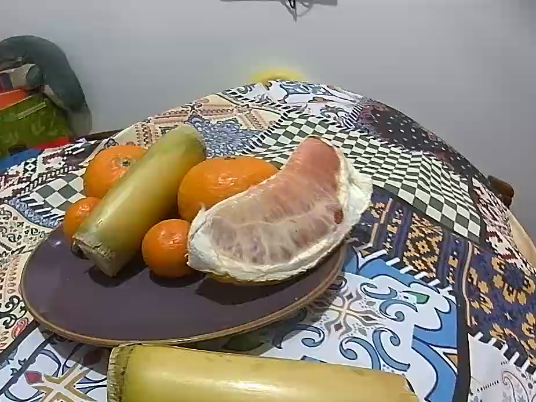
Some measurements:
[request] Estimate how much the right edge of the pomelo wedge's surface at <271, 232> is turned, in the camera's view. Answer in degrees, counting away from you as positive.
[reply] 20
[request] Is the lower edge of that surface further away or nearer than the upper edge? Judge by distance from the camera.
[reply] Nearer.
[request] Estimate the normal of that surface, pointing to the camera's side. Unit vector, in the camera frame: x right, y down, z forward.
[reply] [0.31, -0.36, -0.88]
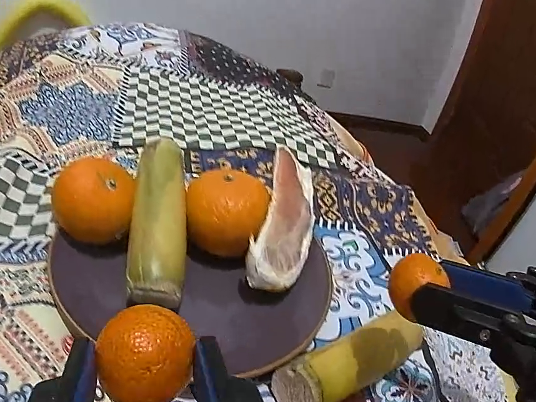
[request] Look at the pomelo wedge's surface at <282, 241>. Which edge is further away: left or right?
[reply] The right edge.
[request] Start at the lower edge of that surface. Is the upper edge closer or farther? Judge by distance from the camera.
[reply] Farther.
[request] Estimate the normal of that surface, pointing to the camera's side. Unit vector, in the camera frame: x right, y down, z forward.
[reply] [0.78, -0.25, -0.57]
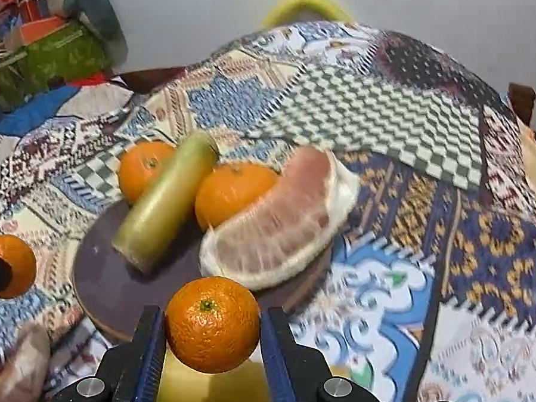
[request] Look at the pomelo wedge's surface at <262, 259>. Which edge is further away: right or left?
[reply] The right edge.
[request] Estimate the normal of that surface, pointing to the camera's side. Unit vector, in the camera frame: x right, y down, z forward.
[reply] [0.23, -0.21, -0.95]
